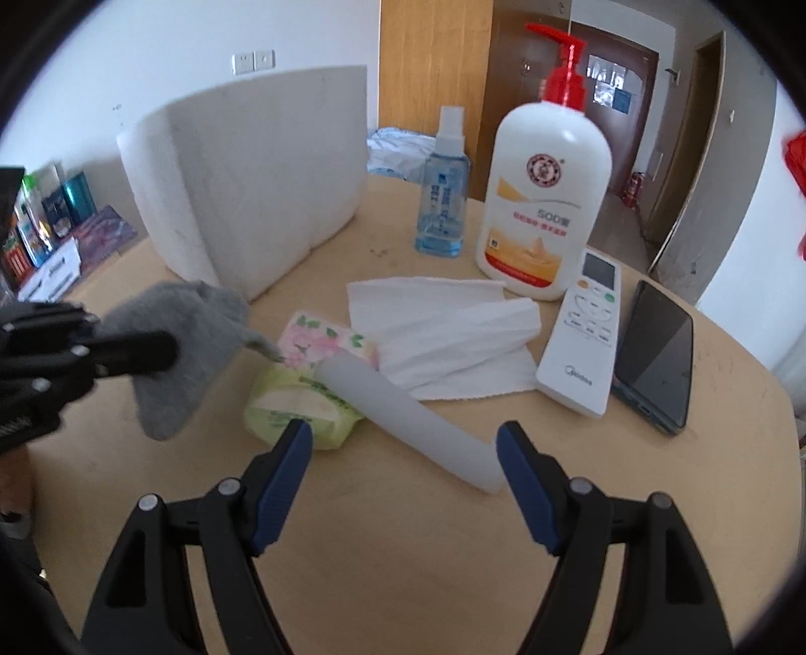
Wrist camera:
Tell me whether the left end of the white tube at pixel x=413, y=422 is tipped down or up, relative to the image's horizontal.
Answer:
up
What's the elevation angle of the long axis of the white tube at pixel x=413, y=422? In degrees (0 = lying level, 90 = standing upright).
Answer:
12 degrees
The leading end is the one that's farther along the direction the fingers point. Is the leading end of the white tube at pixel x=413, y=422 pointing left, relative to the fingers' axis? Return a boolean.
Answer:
true
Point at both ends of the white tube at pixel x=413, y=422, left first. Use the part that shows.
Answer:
x=323, y=358 and x=504, y=482
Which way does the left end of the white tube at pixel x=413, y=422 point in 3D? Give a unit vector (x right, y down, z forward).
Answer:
(-0.82, -0.54, 0.19)
